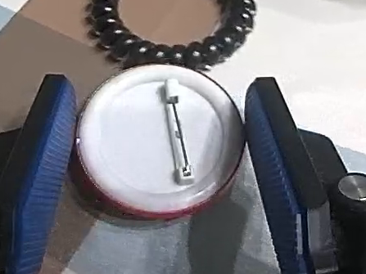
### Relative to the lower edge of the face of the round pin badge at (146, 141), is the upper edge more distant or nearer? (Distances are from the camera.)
More distant.

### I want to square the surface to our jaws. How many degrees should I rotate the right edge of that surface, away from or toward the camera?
Turn it 2 degrees away from the camera.

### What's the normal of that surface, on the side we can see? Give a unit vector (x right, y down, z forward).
x=0.01, y=-0.33, z=-0.94

